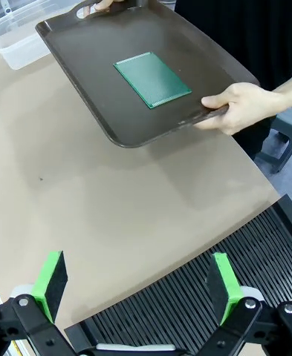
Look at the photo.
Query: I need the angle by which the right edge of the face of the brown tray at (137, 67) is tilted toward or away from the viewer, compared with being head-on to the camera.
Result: Away by 5 deg.
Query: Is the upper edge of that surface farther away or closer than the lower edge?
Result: Farther away.
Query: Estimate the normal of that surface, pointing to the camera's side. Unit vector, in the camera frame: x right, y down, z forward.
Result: (0.09, -0.42, -0.90)
